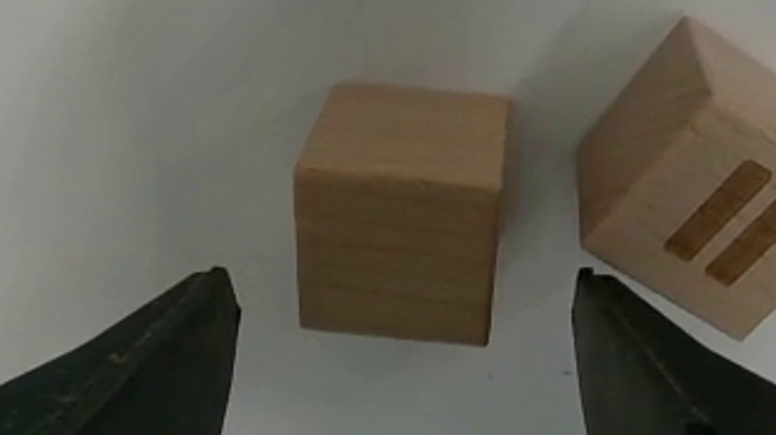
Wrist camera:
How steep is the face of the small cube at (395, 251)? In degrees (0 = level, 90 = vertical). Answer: 3 deg.
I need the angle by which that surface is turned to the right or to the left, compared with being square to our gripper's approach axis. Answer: 8 deg left.
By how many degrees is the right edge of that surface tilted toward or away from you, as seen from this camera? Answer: 11 deg toward.
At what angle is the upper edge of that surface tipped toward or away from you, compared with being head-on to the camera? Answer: 32 deg toward.
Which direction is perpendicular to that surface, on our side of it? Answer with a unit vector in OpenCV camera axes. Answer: [-0.16, 0.49, -0.86]
